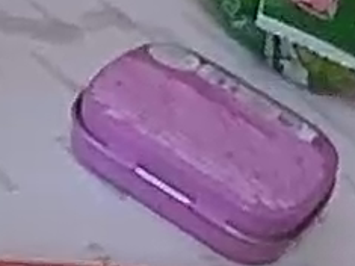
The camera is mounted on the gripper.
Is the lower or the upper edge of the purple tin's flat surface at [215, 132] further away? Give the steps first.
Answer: Normal (right, down, forward): [0.31, -0.73, -0.61]
Result: upper
